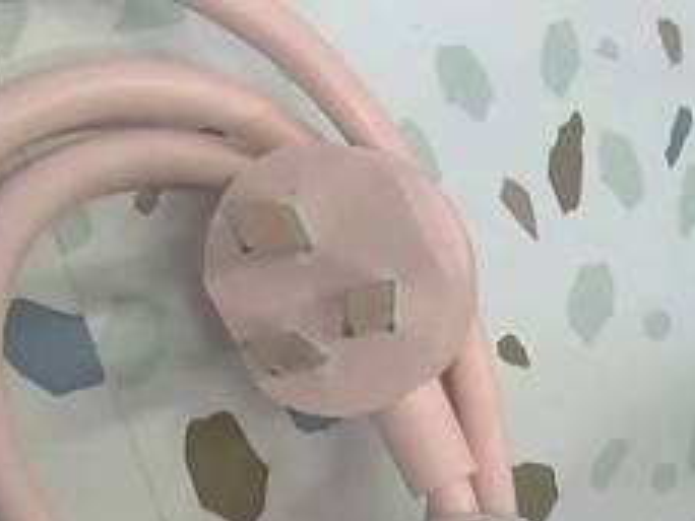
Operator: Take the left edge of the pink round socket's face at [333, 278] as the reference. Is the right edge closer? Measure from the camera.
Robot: Yes.
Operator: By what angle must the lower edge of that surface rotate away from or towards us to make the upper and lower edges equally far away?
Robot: 0 deg.
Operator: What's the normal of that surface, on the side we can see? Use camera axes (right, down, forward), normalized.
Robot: x=-0.29, y=-0.01, z=-0.96
